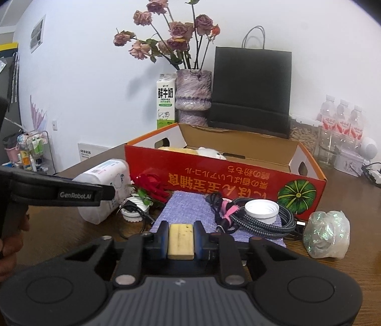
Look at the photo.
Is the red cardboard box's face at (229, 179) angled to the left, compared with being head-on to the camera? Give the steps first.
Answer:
Normal (right, down, forward): (-0.35, 0.38, -0.86)
Result: Yes.
